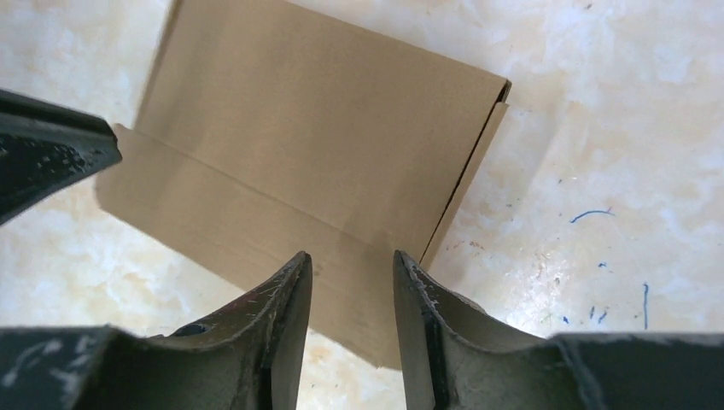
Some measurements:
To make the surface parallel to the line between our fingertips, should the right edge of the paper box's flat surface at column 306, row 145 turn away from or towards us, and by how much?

Turn it 15° away from us

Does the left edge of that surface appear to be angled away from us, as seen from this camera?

Yes

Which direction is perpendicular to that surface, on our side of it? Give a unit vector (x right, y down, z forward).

[-0.24, 0.01, -0.97]

